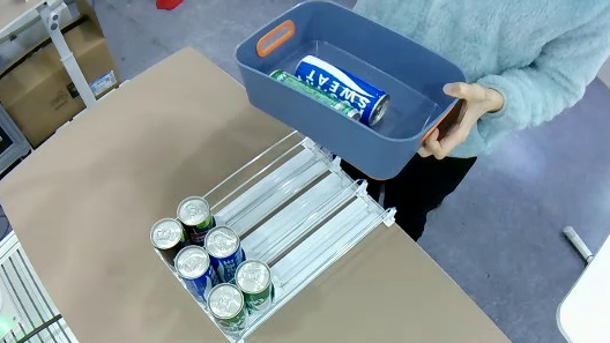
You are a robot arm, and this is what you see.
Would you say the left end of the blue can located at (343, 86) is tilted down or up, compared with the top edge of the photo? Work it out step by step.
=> Ends: left (299, 63); right (386, 110)
Result: Up
